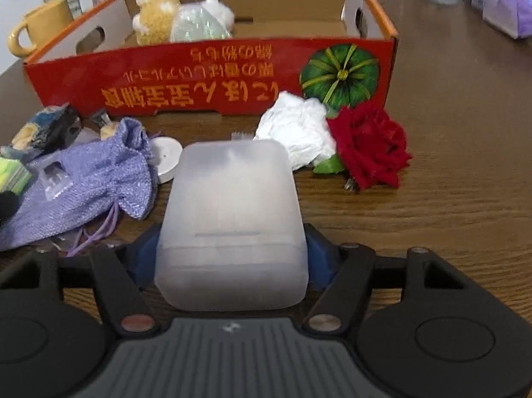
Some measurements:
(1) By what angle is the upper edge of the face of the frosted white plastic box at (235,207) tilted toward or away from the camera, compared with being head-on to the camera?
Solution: Away by 42°
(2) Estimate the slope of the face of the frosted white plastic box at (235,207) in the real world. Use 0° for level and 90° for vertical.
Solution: 7°
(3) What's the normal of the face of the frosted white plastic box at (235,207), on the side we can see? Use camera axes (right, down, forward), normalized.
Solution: (0.03, -0.69, -0.72)
